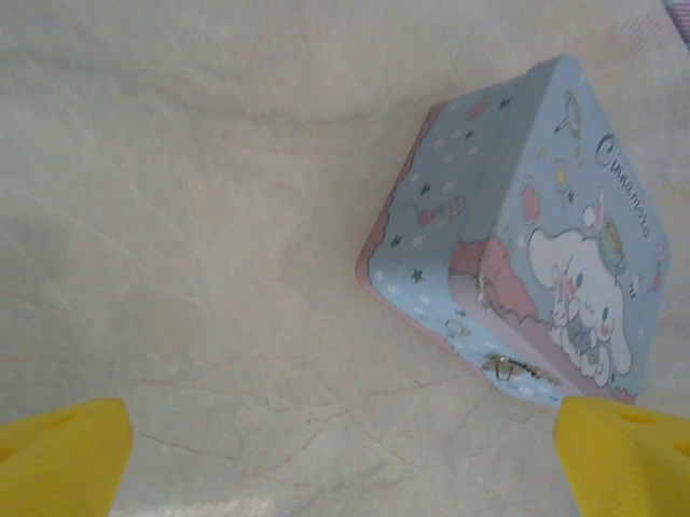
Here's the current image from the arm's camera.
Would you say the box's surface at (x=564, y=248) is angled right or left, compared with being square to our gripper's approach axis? right
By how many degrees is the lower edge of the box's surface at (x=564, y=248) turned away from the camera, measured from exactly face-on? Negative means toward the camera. 2
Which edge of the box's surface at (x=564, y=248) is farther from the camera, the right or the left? the right edge
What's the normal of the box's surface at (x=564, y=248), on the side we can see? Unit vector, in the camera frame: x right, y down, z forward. [0.60, 0.03, -0.80]
